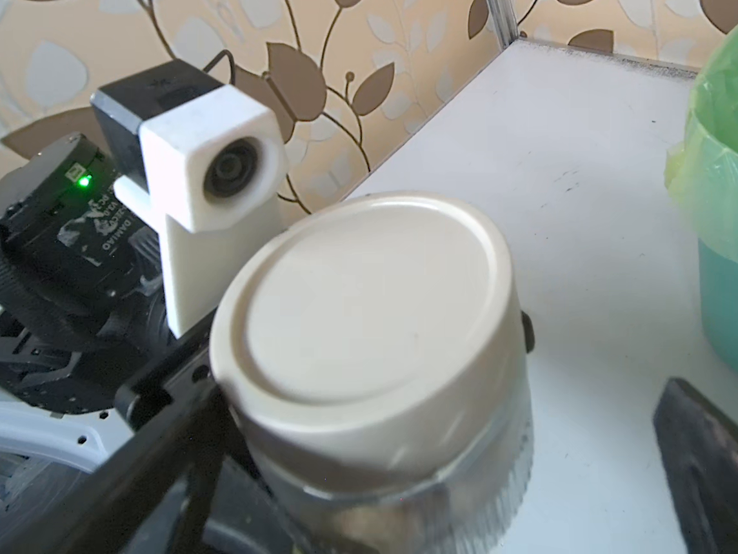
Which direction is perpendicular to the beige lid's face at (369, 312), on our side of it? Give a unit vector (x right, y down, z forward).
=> (-0.27, -0.66, -0.70)
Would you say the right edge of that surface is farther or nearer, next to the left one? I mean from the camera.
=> nearer
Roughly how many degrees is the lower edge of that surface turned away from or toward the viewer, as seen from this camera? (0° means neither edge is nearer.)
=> 39 deg toward the viewer
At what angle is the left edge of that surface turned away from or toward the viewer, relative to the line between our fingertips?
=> 11 deg away from the viewer
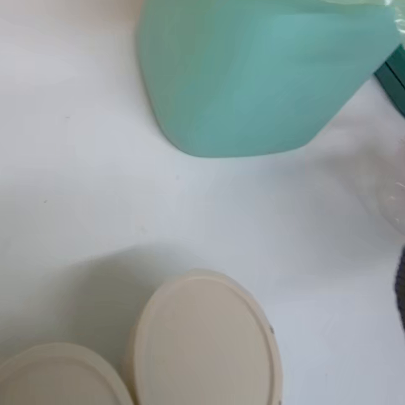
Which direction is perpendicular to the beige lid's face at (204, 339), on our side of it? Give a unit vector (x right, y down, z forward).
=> (0.30, -0.52, -0.80)
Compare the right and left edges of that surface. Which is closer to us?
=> the left edge
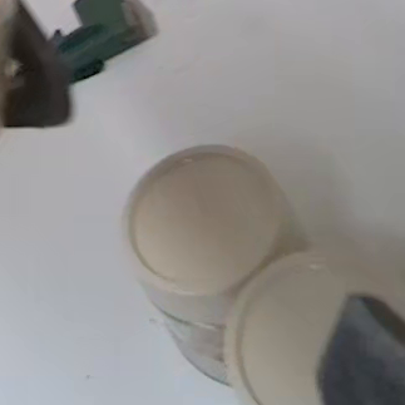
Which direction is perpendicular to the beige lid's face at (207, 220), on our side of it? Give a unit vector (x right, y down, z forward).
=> (-0.35, -0.59, -0.73)
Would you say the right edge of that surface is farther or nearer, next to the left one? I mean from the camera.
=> nearer
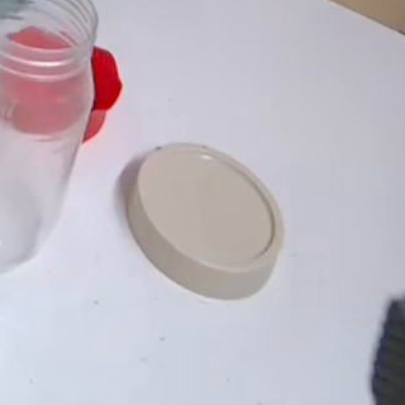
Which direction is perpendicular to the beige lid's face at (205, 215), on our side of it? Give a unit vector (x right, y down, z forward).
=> (0.32, -0.66, -0.68)
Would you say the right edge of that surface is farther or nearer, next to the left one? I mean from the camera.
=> farther
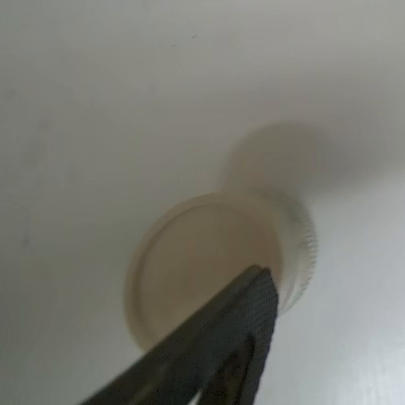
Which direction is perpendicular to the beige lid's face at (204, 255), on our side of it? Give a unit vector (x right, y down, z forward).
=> (-0.44, 0.02, -0.90)
